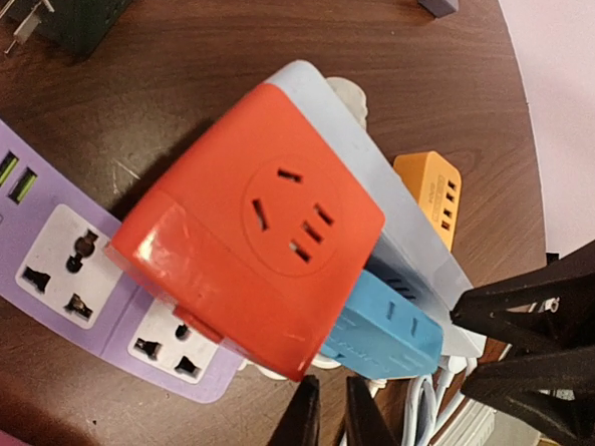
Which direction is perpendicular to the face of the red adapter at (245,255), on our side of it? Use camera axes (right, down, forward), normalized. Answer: x=0.56, y=-0.12, z=-0.82
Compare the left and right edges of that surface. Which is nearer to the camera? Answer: The left edge
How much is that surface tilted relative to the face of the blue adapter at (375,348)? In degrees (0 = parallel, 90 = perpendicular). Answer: 77 degrees
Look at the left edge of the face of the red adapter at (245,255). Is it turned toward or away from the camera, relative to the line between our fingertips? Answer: Toward the camera
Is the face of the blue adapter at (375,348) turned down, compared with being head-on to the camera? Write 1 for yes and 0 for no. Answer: 1
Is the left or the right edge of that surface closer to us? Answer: The right edge
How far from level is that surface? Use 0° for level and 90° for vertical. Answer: 72 degrees
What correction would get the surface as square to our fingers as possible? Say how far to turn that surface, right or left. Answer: Turn it 18 degrees right
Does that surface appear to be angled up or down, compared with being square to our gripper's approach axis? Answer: Down
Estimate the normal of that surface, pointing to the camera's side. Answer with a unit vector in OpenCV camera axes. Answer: x=-0.36, y=0.70, z=-0.61
